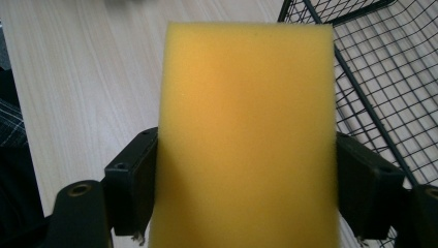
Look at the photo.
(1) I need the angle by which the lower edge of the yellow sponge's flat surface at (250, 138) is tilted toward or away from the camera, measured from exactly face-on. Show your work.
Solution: Normal (right, down, forward): x=-0.01, y=-0.10, z=-0.99
Result: 2° toward
